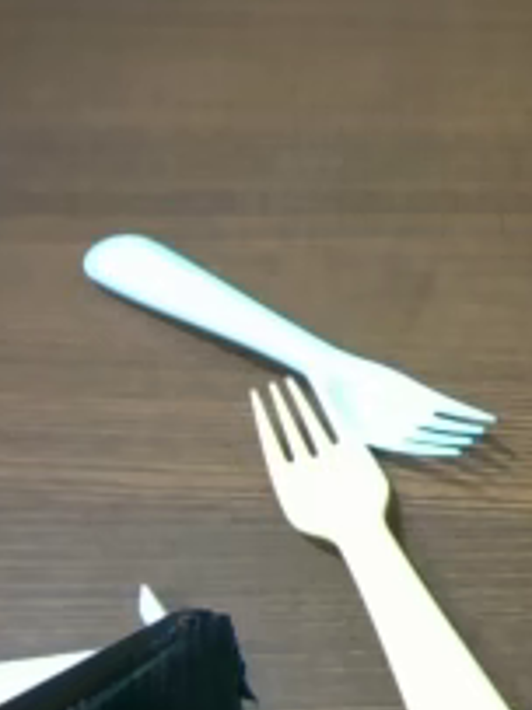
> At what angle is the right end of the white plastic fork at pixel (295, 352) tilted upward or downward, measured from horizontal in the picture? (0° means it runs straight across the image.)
down by 30°
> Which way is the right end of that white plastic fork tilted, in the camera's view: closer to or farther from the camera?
closer
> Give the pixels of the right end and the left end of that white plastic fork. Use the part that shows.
(474, 454) and (98, 238)
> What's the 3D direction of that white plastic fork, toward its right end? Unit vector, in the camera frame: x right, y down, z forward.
x=0.64, y=0.41, z=-0.65
